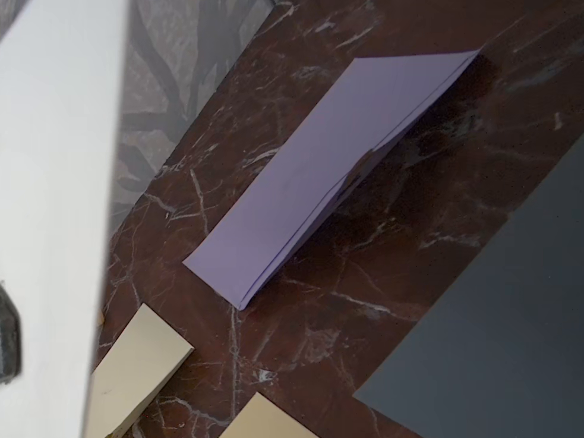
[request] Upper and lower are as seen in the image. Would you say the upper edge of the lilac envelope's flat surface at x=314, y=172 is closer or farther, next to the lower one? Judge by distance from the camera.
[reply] farther
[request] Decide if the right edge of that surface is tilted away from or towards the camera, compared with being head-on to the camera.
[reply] towards the camera
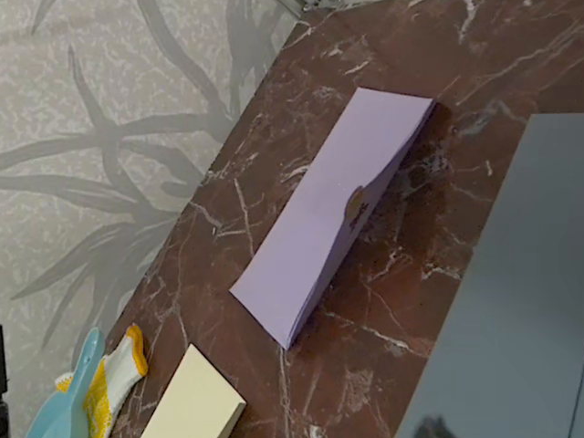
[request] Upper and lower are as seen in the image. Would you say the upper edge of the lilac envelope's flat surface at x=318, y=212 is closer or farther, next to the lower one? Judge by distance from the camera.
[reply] farther
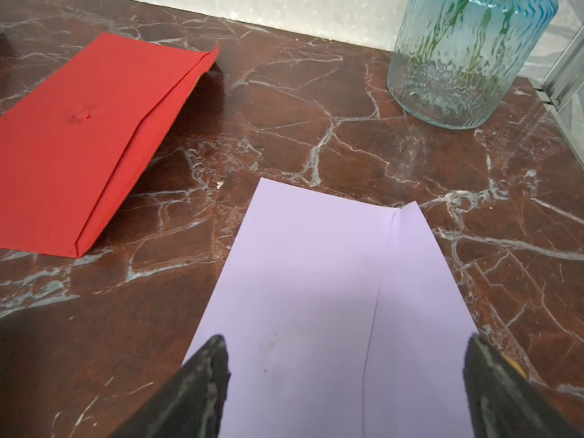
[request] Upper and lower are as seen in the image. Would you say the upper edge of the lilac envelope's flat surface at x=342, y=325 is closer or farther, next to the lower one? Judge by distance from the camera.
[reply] farther
